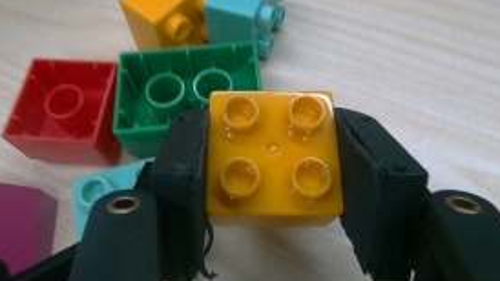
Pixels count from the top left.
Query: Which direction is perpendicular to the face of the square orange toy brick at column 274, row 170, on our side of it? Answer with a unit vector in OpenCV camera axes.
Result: [0.03, -0.41, -0.91]
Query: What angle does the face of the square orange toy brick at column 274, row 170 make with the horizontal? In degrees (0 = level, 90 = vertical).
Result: 2 degrees
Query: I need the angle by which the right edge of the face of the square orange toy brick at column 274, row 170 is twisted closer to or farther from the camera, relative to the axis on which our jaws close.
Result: closer to the camera by 1 degree
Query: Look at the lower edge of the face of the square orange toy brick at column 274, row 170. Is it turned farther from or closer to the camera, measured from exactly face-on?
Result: closer to the camera
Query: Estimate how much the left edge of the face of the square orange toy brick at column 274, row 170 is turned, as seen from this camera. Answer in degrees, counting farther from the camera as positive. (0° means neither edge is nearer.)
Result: -5
